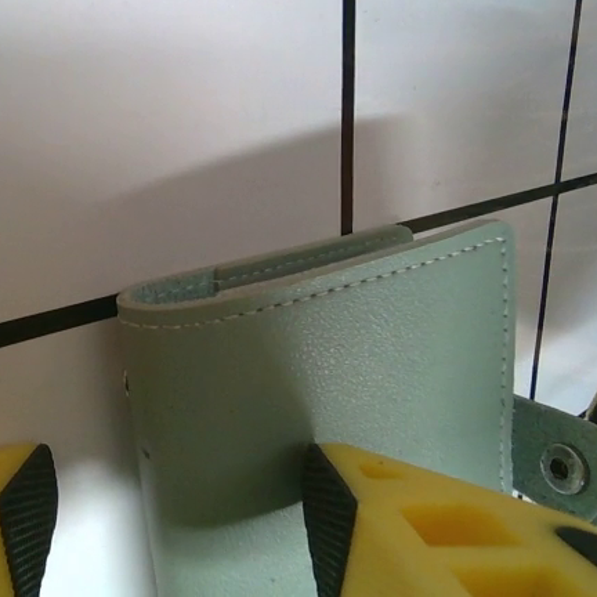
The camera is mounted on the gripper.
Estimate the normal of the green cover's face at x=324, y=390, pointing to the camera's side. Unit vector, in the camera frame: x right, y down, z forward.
[0.55, 0.25, -0.79]
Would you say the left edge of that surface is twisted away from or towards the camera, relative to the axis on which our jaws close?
towards the camera
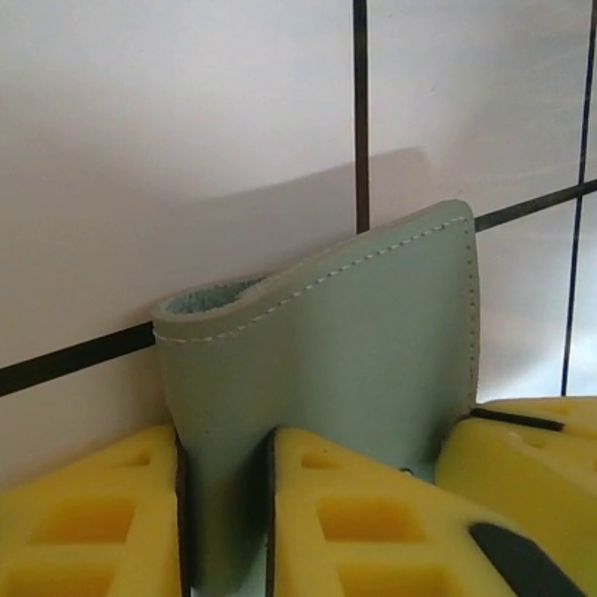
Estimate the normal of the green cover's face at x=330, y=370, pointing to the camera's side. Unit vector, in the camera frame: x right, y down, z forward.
[0.68, 0.22, -0.70]
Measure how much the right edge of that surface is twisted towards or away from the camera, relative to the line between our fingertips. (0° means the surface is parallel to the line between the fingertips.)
36° away from the camera
